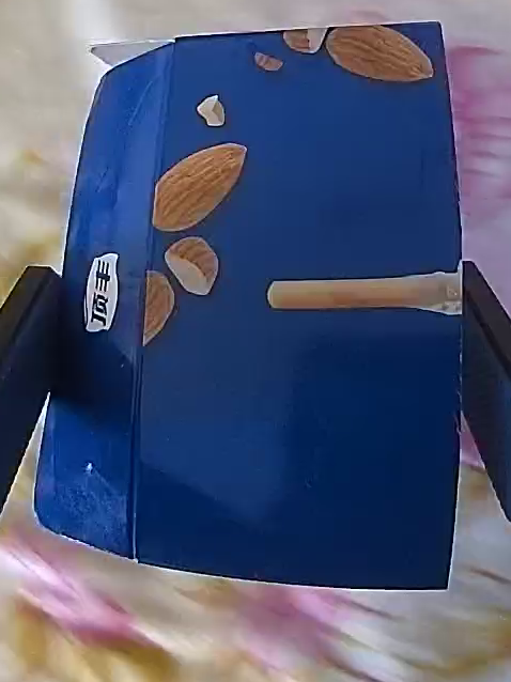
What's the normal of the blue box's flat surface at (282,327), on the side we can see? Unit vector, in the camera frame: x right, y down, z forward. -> (-0.22, -0.09, -0.97)
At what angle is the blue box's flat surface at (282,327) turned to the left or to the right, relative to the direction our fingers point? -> 17 degrees to the left
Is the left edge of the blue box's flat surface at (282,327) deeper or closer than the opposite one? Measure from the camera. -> deeper
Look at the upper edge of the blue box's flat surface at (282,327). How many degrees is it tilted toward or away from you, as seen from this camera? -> 6 degrees away from me
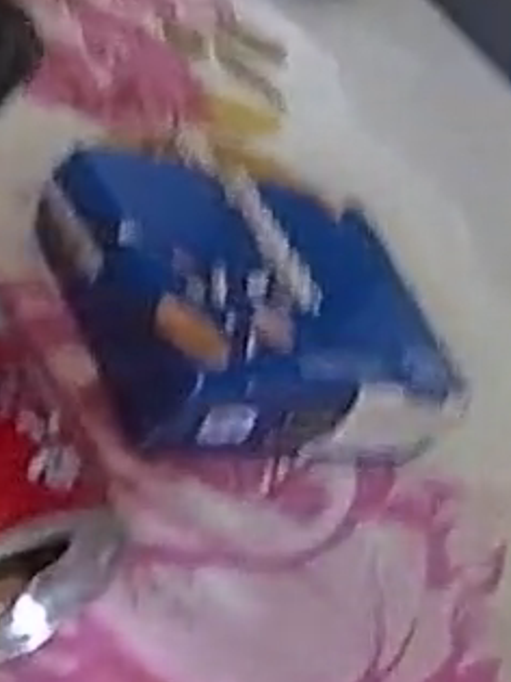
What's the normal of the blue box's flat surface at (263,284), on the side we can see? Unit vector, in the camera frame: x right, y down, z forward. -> (0.59, -0.61, -0.53)
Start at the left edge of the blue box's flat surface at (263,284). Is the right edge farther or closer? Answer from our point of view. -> farther
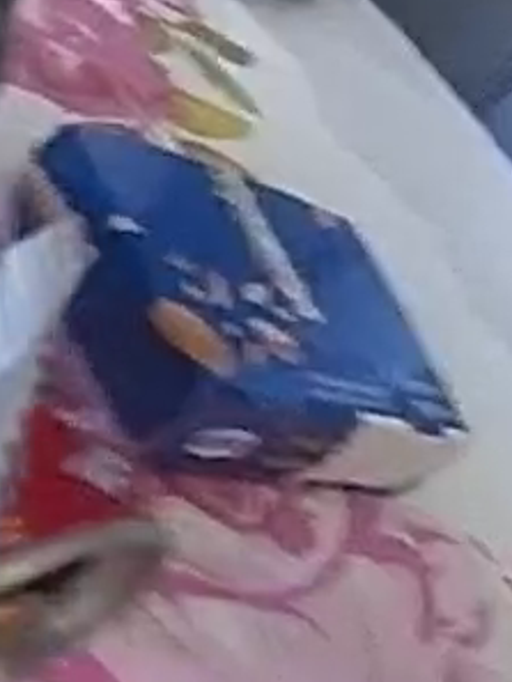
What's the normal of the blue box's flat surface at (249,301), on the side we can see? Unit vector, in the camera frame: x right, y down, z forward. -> (0.67, -0.59, -0.45)
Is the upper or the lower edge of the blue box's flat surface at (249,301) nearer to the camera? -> the lower edge
